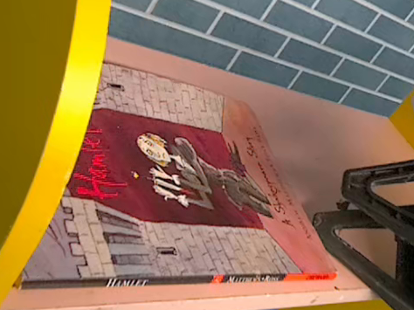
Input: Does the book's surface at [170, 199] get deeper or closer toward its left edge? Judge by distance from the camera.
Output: Closer
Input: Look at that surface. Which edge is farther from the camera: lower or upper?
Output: Upper
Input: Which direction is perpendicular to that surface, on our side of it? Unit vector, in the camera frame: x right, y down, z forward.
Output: [0.53, -0.68, -0.51]
